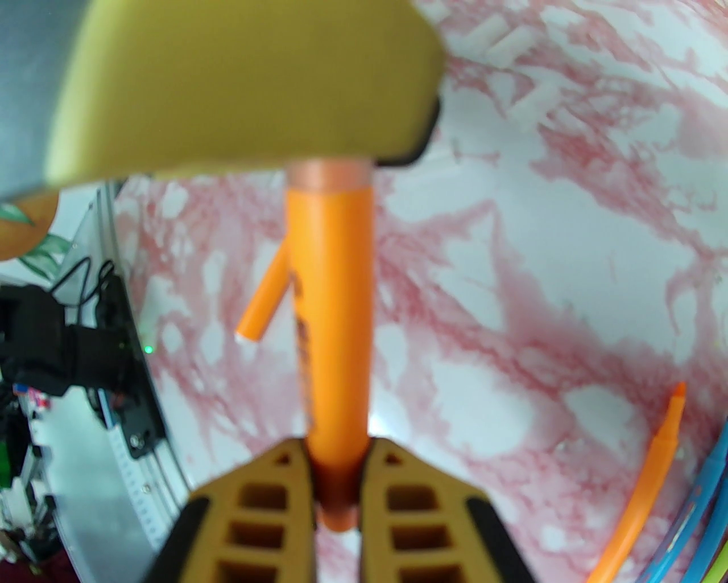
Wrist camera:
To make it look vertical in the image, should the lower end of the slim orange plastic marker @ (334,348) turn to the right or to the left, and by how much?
Turn it left by 1 degree.
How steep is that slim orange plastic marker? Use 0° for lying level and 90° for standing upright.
29 degrees.
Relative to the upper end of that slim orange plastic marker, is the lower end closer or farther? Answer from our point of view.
Farther.
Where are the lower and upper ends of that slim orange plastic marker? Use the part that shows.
(337,531) and (331,159)
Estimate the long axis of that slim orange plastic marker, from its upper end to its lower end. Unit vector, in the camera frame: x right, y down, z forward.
x=-0.02, y=0.93, z=0.37
